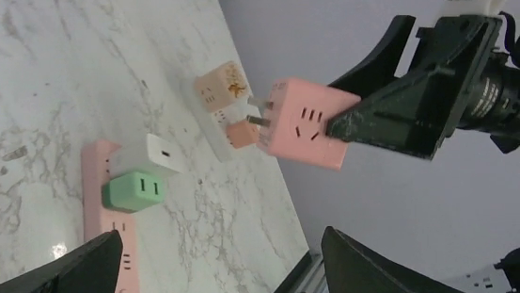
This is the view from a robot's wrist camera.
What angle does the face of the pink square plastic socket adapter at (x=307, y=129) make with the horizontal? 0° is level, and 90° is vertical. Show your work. Normal (right, down, forward): [0.14, 0.19, -0.97]
Up: [0.86, -0.35, -0.37]
Result: 66°.
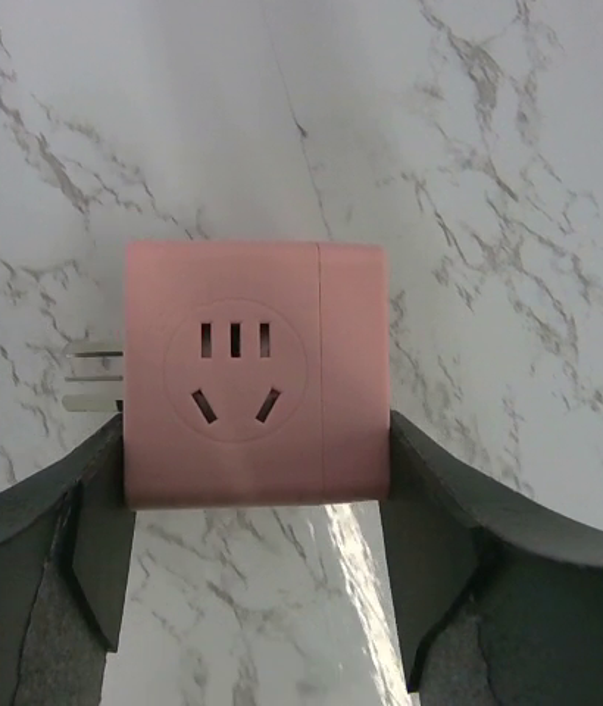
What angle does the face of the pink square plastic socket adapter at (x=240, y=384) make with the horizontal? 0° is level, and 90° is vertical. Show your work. Normal (right, down, forward): [0.14, -0.08, -0.99]
Up: [0.23, -0.03, -0.97]
Result: 6°.
